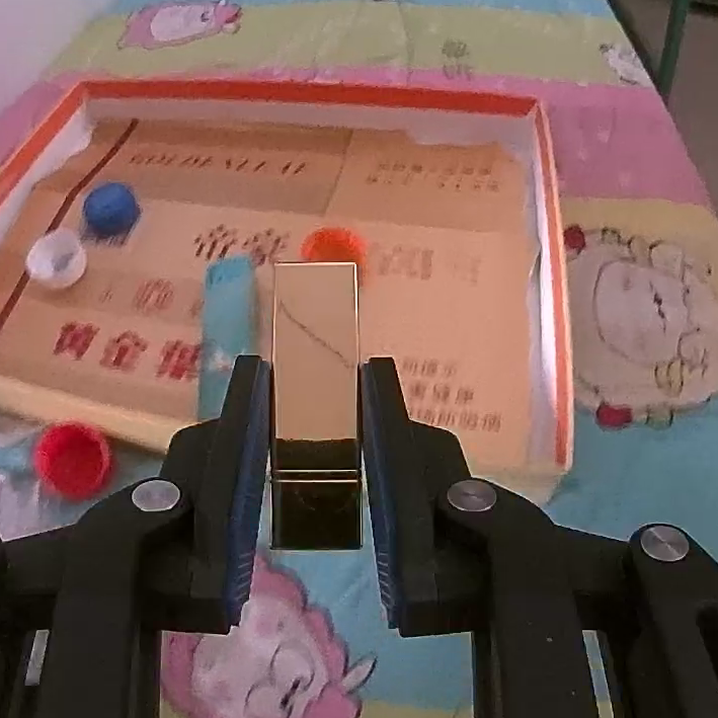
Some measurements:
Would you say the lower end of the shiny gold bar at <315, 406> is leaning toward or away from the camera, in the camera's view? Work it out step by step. Ends: lower <313, 549>; upper <317, 262>
Axis, upper to lower (right, down, forward): (0.01, 0.97, -0.23)
Result: Toward
